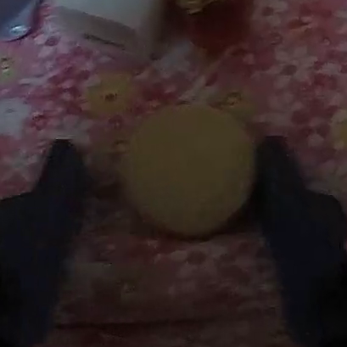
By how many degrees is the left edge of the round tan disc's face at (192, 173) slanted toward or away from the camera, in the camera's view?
5 degrees away from the camera
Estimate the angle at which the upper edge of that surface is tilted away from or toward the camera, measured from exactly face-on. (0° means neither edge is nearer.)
10 degrees away from the camera
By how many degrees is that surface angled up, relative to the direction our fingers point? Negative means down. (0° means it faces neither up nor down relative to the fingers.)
42
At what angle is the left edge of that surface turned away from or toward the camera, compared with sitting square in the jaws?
8 degrees away from the camera
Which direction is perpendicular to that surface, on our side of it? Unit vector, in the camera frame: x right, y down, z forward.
[-0.13, -0.17, -0.98]
